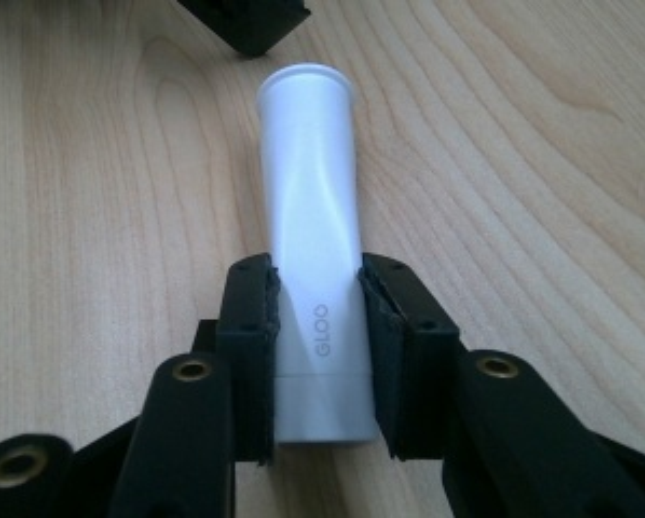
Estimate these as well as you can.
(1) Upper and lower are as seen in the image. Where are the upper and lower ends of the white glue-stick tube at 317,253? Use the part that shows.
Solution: 305,64 and 328,442
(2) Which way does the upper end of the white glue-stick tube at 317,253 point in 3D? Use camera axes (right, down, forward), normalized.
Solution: (-0.06, -0.89, 0.46)
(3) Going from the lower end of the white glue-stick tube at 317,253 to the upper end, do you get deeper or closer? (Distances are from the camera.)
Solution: Deeper.
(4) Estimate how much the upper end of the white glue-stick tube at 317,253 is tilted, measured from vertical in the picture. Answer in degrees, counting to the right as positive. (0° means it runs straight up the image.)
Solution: -4
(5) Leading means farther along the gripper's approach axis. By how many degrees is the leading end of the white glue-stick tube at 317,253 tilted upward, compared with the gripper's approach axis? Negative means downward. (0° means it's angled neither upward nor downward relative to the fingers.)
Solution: 44
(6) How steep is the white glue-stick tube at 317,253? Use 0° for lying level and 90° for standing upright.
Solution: 0°.
